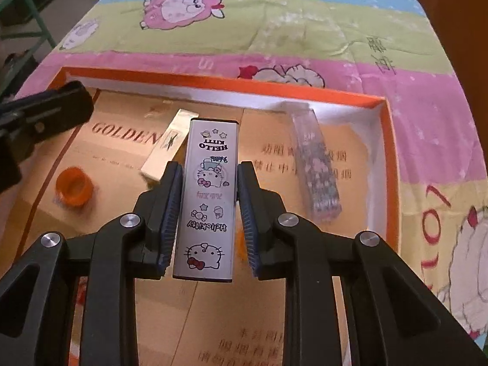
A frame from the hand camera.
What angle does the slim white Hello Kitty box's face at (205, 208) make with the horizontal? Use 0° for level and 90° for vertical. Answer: 10°
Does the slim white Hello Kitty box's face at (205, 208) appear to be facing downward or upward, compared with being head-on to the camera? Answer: upward
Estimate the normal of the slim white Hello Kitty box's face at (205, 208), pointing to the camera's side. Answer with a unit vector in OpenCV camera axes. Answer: (0.13, -0.30, -0.94)
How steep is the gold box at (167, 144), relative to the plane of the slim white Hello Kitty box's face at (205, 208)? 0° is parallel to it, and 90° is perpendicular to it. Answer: 3°
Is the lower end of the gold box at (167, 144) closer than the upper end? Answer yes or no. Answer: yes
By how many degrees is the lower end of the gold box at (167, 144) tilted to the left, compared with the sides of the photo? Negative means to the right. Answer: 32
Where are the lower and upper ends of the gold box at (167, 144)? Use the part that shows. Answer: (145, 180) and (190, 109)
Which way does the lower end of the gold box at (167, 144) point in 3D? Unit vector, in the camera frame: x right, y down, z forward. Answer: (-0.36, 0.85, -0.39)
